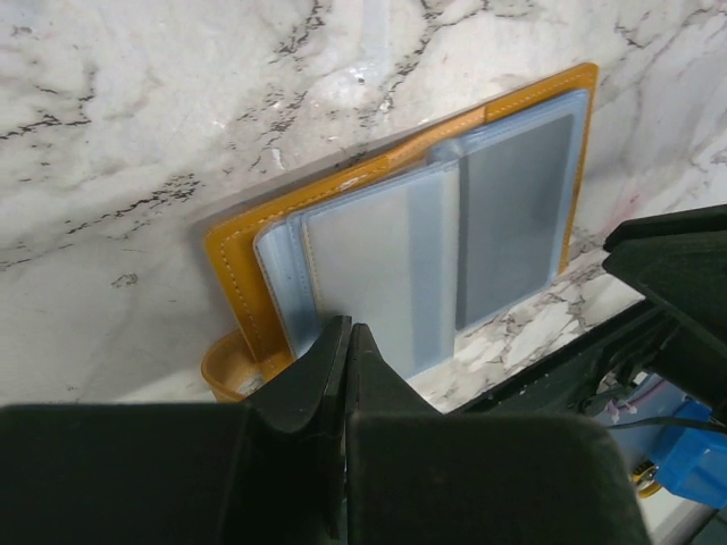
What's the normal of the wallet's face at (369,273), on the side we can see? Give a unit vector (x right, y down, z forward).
[0.53, 0.45, -0.72]
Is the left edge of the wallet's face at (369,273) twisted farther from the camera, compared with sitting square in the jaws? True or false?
false
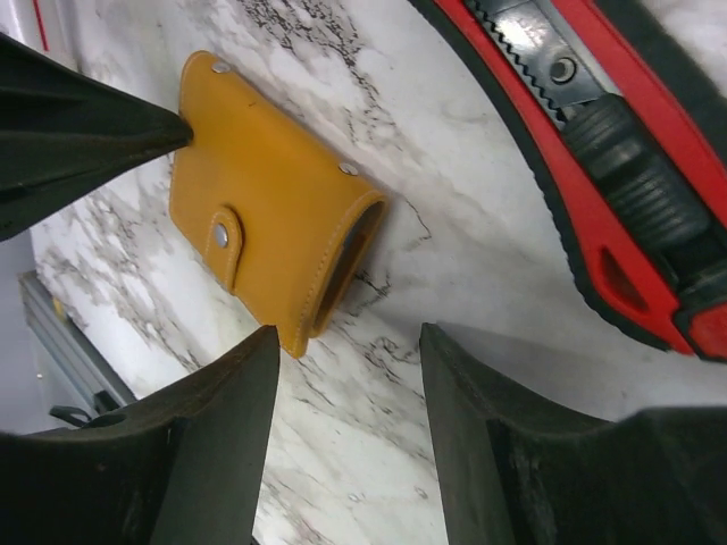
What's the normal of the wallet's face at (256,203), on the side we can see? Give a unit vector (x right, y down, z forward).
[-0.66, 0.16, -0.73]
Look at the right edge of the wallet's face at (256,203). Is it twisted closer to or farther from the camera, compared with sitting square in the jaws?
closer to the camera
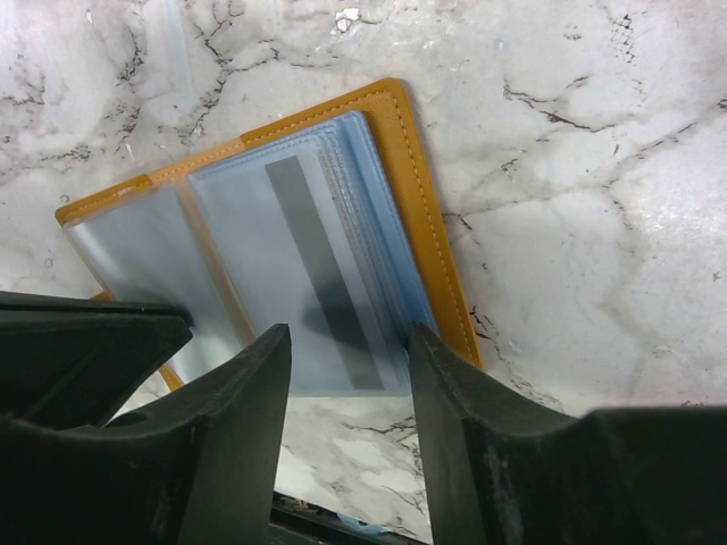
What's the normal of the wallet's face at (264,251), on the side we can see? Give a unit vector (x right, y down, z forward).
[-0.40, 0.42, -0.82]
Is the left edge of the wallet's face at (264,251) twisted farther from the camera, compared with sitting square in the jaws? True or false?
true
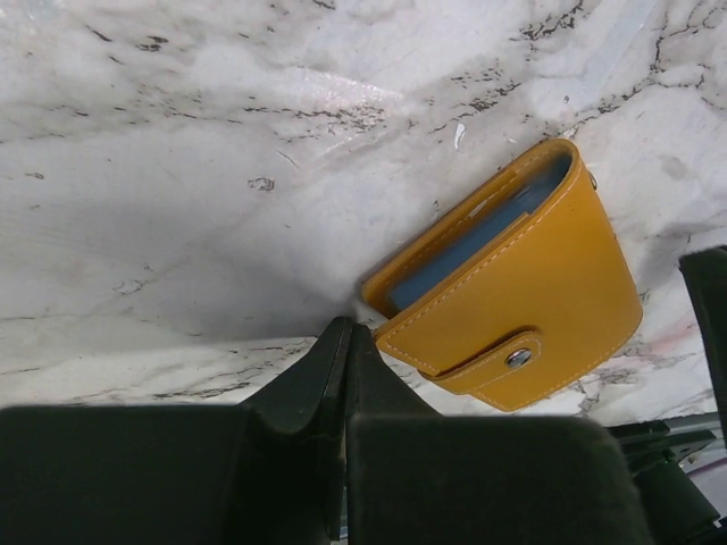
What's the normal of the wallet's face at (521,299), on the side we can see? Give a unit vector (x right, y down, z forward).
[0.30, 0.63, -0.72]
